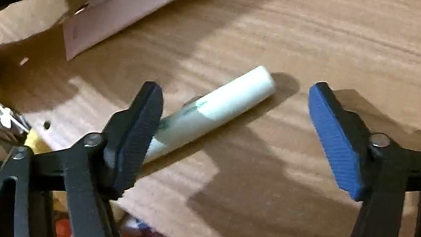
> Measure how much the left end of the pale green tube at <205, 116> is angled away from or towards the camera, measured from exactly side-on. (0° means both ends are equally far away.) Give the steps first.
Ends: left <138, 154>; right <271, 74>
Axis, right to left (right, down, forward): [-0.85, 0.53, 0.05]
Result: 4° away from the camera.
